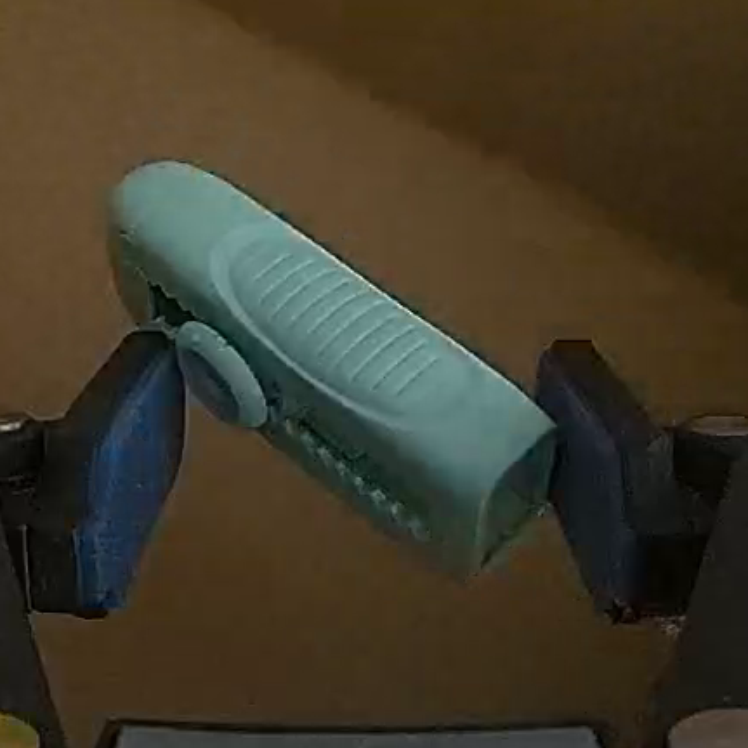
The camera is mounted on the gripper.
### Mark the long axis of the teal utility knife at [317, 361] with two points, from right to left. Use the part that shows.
[526, 525] and [113, 191]

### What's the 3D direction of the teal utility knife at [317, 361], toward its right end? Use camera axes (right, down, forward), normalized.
(0.73, 0.58, -0.36)

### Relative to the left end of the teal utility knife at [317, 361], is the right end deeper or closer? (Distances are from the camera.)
Closer

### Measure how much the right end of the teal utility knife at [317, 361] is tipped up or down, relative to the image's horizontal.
39° down

